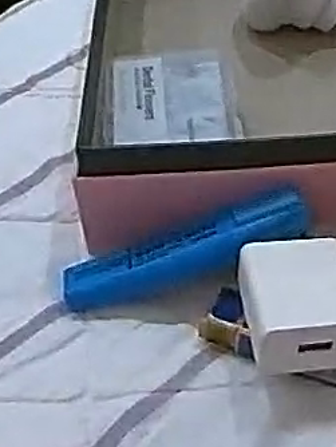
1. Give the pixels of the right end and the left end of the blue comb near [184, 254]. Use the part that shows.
[305, 201] and [62, 302]
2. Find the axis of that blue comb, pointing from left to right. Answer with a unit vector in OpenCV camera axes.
(0.91, -0.39, -0.17)
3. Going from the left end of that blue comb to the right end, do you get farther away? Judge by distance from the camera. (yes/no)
no
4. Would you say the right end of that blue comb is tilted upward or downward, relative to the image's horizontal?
upward
